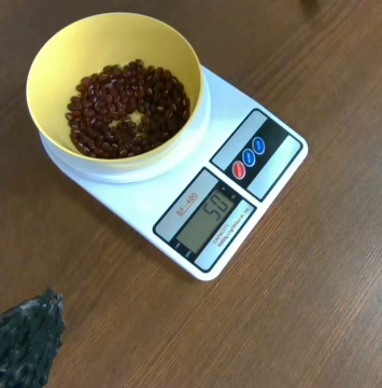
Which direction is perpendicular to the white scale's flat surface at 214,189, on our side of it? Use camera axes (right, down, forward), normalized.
x=0.05, y=-0.26, z=-0.97
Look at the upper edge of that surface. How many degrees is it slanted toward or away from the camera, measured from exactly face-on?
16 degrees away
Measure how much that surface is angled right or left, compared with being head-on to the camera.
7 degrees right
